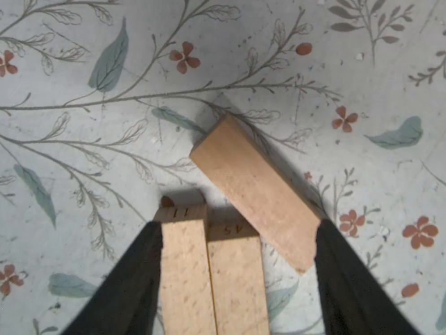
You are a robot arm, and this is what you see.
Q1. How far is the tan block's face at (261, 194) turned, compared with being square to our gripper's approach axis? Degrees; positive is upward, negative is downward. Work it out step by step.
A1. Normal (right, down, forward): [-0.05, 0.41, -0.91]
Fingers: [0.03, -0.70, 0.71]
Result: 20

